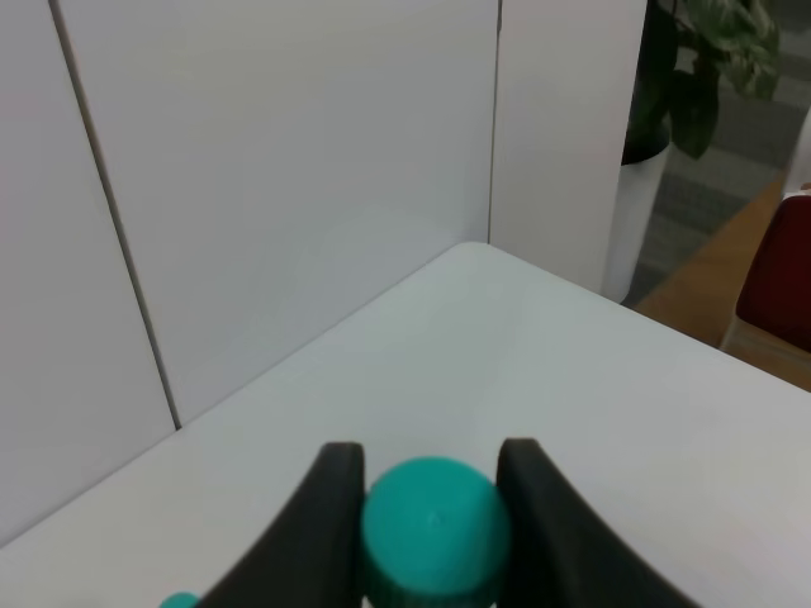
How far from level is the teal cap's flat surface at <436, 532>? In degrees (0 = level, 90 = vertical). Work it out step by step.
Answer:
Normal (right, down, forward): (0.08, -0.80, -0.60)
Up: (0.00, -0.77, -0.63)
Result: 5 deg
